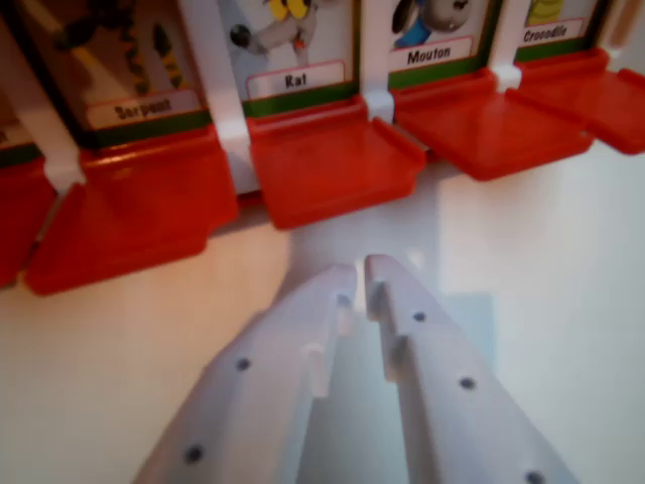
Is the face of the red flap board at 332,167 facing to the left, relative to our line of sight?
Yes.
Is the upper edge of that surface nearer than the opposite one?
No.
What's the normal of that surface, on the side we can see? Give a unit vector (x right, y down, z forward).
x=-0.10, y=-0.78, z=-0.62
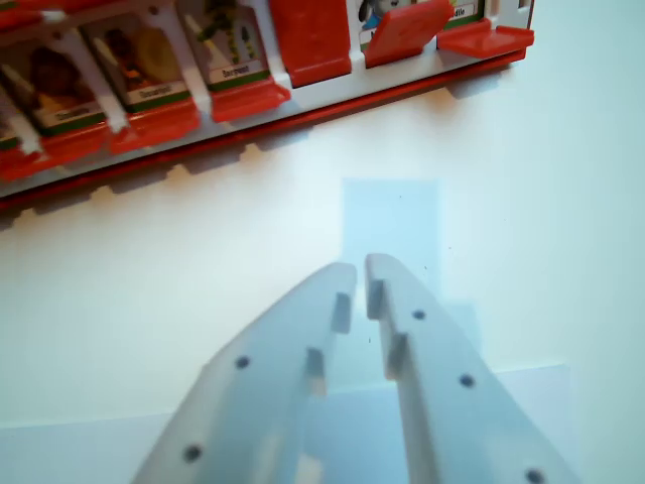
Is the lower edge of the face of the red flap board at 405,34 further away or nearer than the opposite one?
Further away.
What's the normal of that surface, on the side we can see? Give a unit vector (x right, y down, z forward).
x=0.25, y=0.97, z=0.02
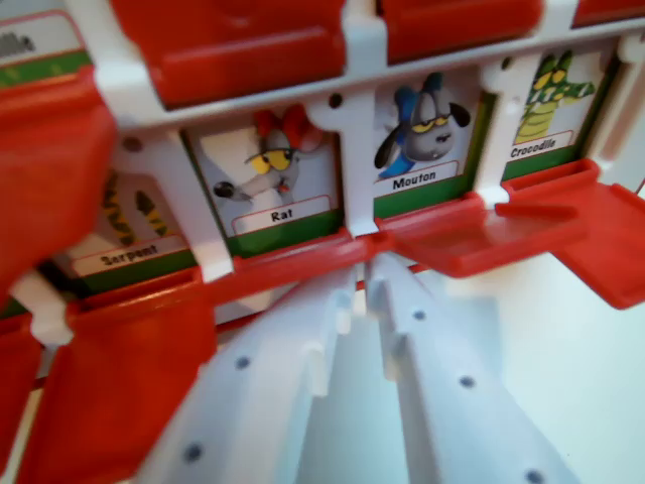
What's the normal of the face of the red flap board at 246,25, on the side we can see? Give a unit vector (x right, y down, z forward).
x=0.25, y=0.59, z=-0.77
